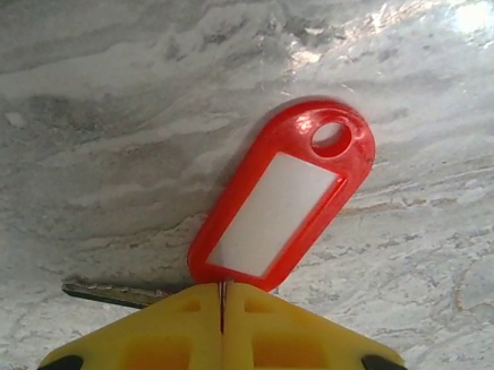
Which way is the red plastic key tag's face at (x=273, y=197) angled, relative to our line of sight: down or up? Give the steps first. Normal (right, down, forward): x=0.17, y=0.65, z=-0.74
Result: down
